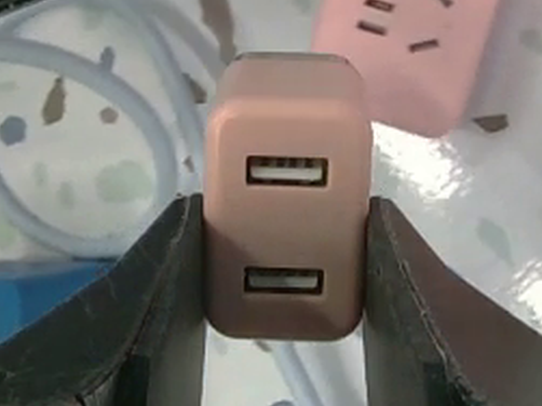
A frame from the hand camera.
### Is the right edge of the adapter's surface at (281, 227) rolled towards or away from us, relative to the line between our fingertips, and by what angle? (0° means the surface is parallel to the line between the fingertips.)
1° away from us.

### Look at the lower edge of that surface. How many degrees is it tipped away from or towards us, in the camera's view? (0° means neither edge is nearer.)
19° away from us.

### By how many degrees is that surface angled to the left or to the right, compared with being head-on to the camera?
0°.

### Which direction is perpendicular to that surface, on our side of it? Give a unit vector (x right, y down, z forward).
x=-0.01, y=0.30, z=-0.95

